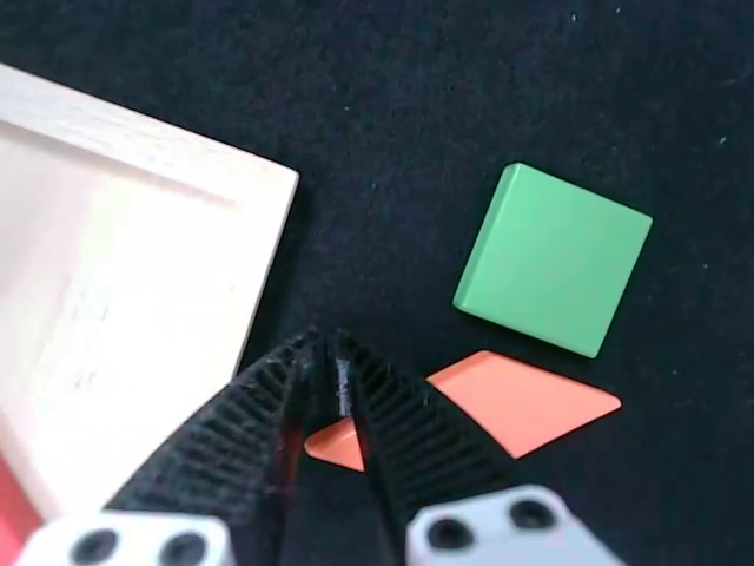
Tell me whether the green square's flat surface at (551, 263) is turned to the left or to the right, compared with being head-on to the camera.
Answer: To the right.
